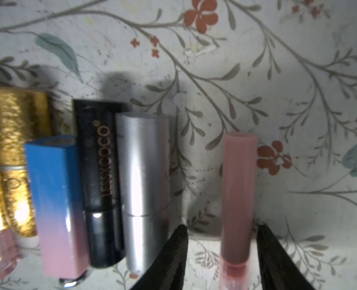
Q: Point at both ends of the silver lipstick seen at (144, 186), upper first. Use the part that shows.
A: (144, 112) and (143, 274)
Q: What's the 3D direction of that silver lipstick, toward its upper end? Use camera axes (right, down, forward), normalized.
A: x=0.04, y=-0.97, z=-0.24
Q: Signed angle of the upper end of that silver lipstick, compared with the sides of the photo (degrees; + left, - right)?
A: 0
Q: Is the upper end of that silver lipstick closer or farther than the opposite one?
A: closer
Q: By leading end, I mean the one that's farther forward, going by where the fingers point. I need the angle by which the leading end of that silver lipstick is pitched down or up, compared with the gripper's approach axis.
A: up by 75°
